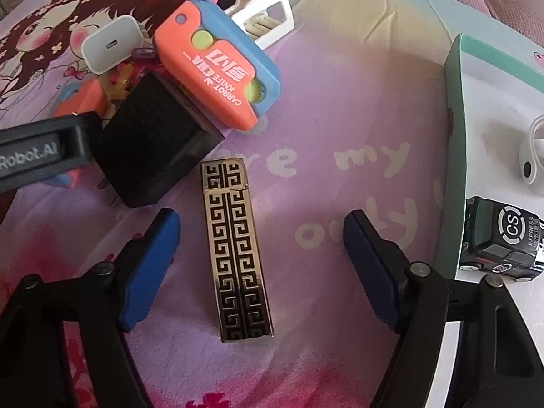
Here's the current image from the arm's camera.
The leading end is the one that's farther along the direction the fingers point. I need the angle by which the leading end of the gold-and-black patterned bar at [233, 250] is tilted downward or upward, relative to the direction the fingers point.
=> 43° up.
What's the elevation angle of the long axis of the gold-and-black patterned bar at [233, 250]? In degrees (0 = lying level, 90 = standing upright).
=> 0°.
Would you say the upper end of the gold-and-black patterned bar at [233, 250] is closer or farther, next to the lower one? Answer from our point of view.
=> Farther.
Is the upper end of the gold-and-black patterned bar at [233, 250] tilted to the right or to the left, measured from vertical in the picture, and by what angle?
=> 9° left.
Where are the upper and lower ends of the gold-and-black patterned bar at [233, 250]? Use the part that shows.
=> [221, 158] and [248, 340]
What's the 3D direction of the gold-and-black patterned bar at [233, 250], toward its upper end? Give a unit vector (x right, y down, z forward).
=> [-0.19, -0.93, 0.32]
